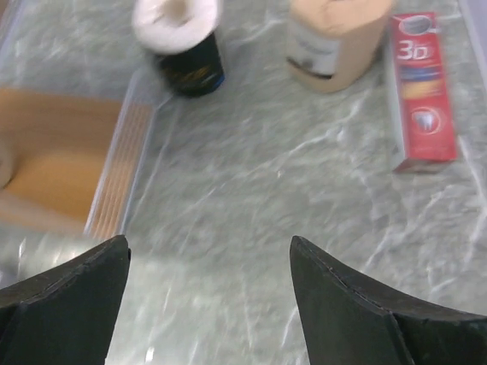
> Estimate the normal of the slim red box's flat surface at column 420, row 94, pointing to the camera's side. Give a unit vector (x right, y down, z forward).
[-0.03, -0.33, -0.94]
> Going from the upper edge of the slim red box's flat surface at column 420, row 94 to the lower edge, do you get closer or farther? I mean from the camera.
Closer
